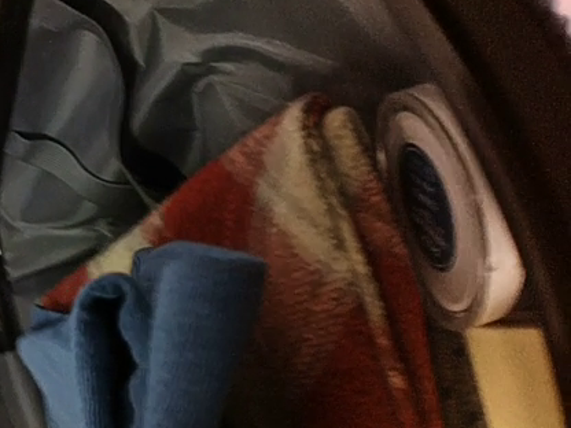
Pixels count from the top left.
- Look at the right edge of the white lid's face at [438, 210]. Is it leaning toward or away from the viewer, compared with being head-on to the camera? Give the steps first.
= Normal (right, down, forward): (-0.95, 0.29, -0.15)
Result: Toward the viewer.
